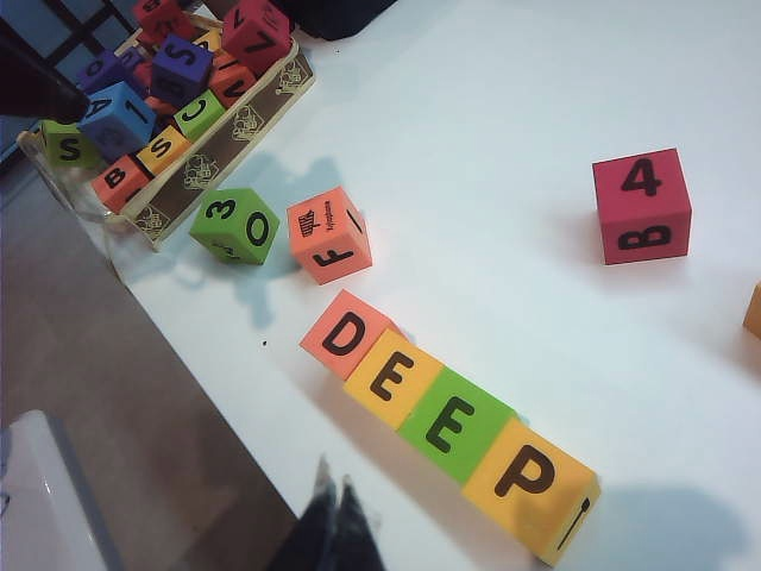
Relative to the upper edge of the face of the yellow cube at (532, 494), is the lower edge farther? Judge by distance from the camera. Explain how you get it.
Normal (right, down, forward): [-0.38, -0.51, -0.78]
Result: no

